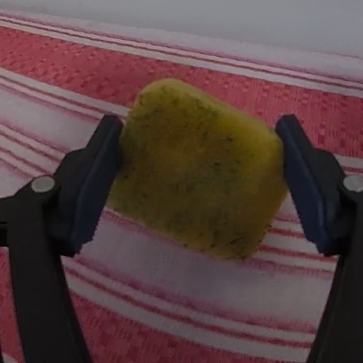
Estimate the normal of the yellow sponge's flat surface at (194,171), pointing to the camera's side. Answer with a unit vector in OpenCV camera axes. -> [-0.17, 0.32, -0.93]
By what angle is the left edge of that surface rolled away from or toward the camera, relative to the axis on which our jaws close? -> 7 deg away from the camera.
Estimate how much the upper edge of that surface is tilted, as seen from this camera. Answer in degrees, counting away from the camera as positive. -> -17
